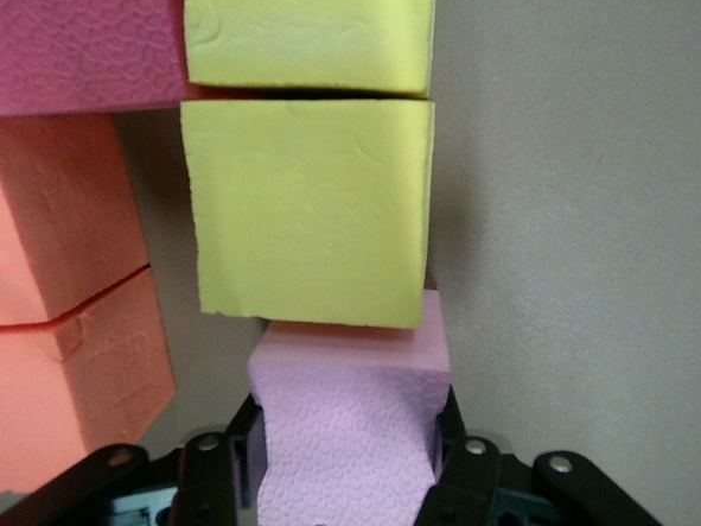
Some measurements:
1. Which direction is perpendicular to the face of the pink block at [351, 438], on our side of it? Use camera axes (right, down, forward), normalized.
x=-0.11, y=0.22, z=-0.97
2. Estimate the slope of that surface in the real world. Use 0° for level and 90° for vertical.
7°
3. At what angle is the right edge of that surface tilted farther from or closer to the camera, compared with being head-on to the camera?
Closer by 7°
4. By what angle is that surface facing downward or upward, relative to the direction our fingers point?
Down by 5°
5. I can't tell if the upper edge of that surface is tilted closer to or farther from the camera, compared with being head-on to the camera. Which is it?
Closer
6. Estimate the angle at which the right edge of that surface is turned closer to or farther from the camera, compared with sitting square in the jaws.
Closer by 3°
